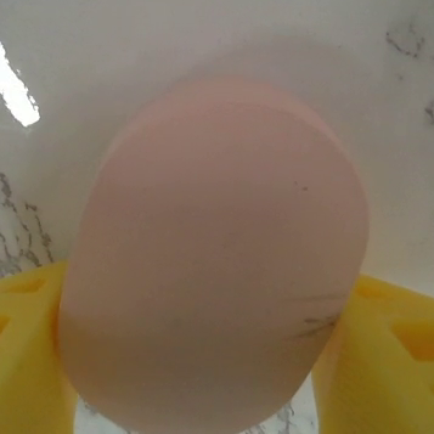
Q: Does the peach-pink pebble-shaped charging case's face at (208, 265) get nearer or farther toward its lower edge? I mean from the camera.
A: farther
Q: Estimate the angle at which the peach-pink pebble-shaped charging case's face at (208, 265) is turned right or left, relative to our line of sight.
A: right by 4°
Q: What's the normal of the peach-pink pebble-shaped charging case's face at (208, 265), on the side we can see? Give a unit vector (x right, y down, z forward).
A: [0.08, 0.45, -0.89]
